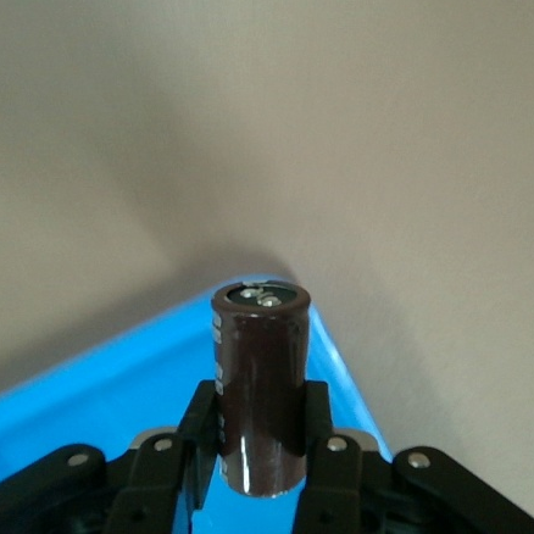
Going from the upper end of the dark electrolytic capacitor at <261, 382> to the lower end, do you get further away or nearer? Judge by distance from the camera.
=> further away
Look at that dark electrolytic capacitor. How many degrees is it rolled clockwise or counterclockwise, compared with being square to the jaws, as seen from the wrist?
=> 2° clockwise
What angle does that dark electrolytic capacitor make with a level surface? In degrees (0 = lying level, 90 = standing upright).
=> 2°
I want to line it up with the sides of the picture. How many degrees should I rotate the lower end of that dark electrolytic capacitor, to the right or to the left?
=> 0°
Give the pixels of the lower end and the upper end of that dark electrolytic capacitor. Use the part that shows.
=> <262, 496> and <260, 281>
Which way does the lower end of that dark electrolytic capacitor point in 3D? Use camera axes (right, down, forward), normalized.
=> (0.00, 0.96, 0.26)
